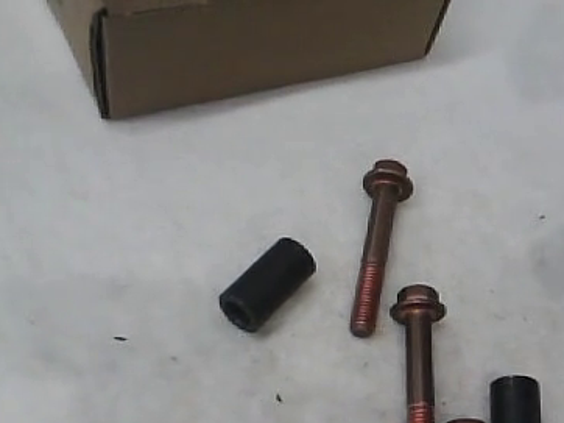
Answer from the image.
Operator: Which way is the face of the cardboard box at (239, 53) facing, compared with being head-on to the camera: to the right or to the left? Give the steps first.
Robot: Normal (right, down, forward): (0.39, 0.80, -0.46)
Result: right
